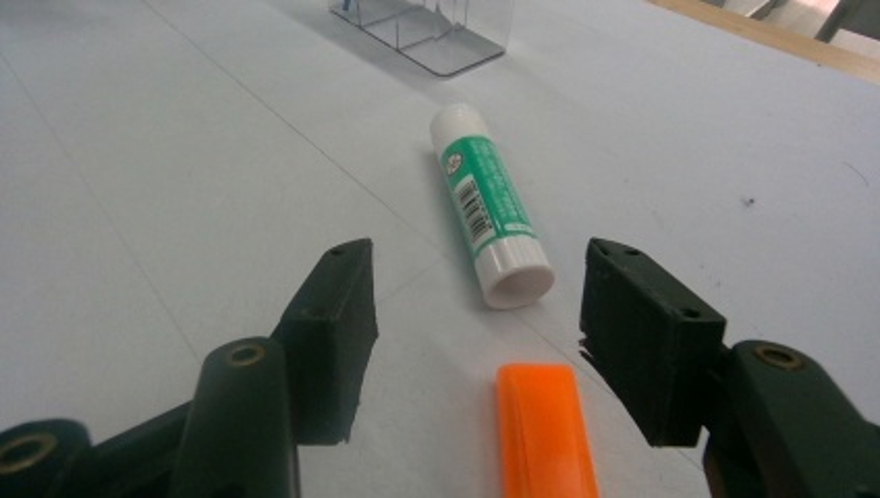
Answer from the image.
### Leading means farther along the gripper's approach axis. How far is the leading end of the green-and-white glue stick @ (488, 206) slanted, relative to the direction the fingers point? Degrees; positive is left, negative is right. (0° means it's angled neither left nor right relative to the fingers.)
15

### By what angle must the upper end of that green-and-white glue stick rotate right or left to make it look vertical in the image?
turn it right by 22 deg

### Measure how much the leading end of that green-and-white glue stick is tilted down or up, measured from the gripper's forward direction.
up by 34 deg

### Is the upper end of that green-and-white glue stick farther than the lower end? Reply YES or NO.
YES

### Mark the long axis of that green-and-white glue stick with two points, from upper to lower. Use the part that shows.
(448, 106) and (527, 305)

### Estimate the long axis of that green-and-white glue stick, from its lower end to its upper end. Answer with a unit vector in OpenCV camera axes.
x=-0.22, y=-0.77, z=0.60

